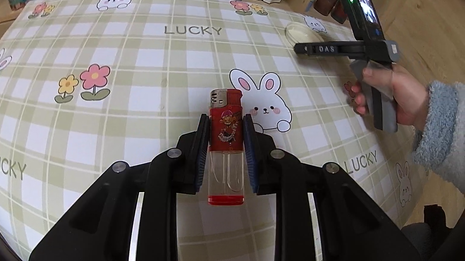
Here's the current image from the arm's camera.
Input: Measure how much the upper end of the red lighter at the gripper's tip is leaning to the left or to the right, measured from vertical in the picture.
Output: 1° right
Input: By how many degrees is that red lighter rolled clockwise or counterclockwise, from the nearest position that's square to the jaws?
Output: 1° CW
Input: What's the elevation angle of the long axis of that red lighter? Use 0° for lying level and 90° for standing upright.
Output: 13°
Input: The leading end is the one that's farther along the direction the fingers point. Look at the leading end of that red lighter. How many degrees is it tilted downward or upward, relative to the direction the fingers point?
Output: 46° up
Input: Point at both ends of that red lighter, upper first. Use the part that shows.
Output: (227, 89) and (226, 205)
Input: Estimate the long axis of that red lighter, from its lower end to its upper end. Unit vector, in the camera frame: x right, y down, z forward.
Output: (0.00, -0.98, 0.18)
